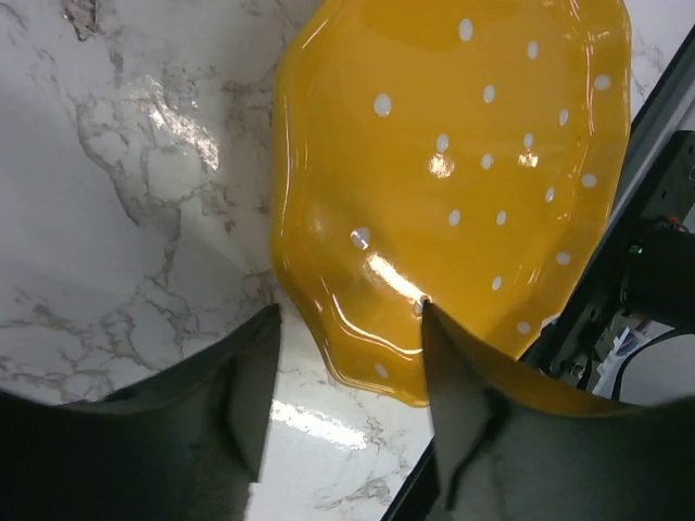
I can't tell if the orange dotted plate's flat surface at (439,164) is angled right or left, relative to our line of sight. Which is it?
right
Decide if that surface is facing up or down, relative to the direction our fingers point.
up
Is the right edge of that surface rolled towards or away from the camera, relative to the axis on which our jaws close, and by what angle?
33 degrees away from the camera
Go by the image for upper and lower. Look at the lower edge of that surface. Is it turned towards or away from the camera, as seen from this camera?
away from the camera
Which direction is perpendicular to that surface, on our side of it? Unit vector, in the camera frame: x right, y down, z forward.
[0.53, 0.29, -0.80]
